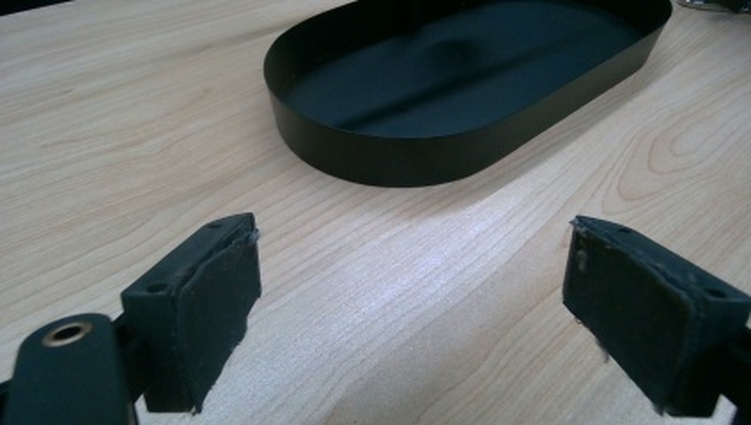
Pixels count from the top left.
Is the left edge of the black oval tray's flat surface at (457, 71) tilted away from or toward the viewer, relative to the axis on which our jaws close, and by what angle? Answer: 0 deg
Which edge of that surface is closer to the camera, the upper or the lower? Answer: the lower edge
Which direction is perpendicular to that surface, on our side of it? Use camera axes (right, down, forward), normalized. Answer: x=-0.01, y=-0.64, z=-0.76
